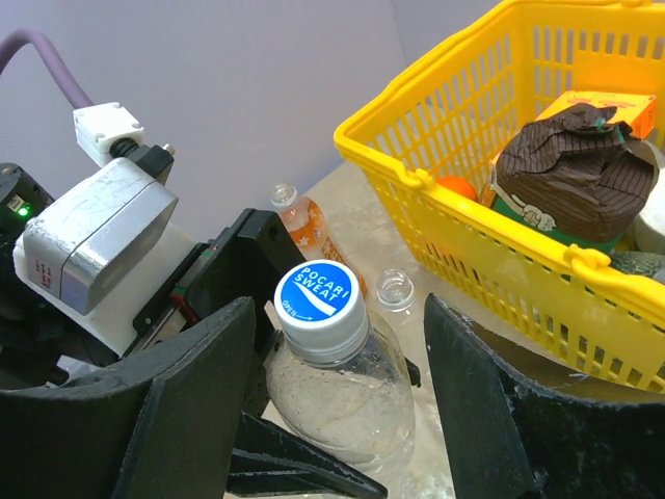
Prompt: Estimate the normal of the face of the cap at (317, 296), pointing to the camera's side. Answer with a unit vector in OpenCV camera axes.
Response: (-0.16, -0.64, -0.75)

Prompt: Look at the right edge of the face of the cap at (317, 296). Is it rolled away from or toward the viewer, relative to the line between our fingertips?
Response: Toward.

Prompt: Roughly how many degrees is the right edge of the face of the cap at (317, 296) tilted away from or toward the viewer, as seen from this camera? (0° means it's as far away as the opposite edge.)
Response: 13 degrees toward.

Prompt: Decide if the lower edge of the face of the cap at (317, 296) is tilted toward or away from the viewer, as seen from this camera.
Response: Toward.

